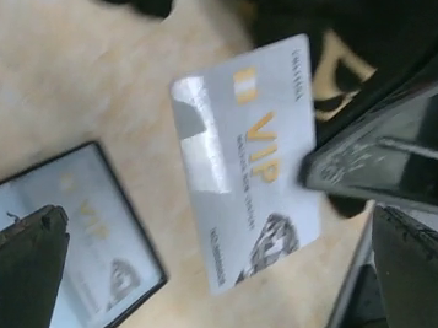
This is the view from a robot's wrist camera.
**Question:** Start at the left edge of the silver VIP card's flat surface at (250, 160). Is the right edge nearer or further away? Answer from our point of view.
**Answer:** further away

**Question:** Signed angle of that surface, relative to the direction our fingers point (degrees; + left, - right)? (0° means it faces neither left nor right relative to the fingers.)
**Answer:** -36

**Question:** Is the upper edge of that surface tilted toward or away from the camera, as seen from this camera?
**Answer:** toward the camera

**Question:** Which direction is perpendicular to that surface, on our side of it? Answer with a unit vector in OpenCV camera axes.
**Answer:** (0.54, 0.31, -0.79)

